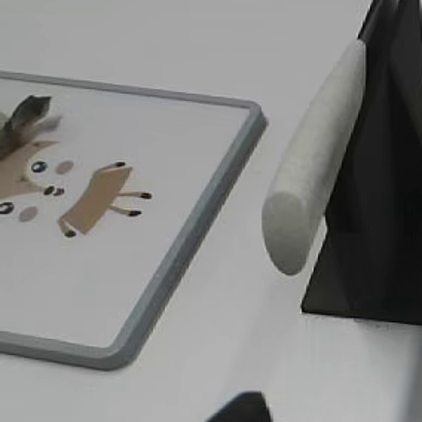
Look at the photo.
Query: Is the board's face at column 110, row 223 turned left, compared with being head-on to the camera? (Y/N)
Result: Y
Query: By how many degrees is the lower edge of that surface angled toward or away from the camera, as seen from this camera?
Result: 46° toward the camera.
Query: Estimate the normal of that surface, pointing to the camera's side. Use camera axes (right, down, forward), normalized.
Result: x=-0.28, y=-0.68, z=-0.67
